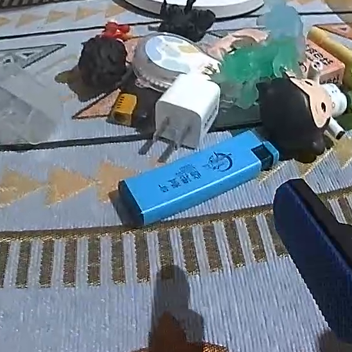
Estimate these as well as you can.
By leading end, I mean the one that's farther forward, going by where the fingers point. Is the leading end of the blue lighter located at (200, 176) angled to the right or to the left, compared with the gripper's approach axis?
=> right
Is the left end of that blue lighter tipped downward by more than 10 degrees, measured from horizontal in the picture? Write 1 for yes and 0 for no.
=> 1
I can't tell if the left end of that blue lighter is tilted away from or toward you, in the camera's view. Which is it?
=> toward
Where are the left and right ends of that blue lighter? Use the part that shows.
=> (124, 208) and (273, 141)
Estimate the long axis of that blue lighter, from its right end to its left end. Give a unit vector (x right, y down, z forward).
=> [-0.87, 0.36, -0.35]
